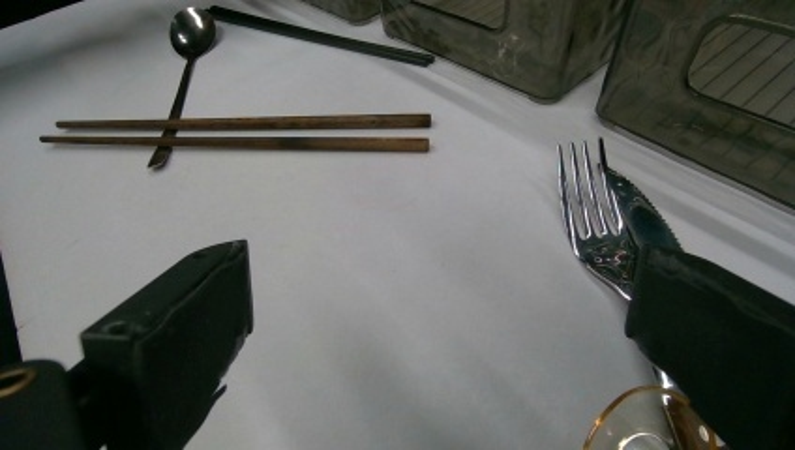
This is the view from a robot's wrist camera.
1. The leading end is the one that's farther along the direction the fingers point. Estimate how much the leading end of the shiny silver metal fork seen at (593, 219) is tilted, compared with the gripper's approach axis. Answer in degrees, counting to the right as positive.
0
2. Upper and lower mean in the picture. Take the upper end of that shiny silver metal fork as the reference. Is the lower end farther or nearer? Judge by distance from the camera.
nearer
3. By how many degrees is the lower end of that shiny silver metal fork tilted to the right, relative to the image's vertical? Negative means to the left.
23
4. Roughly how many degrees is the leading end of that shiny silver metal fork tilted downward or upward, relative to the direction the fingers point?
31 degrees up
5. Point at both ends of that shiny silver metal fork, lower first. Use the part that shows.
(626, 299) and (561, 144)
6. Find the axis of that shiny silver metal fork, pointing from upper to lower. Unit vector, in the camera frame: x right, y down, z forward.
x=0.00, y=0.76, z=-0.65
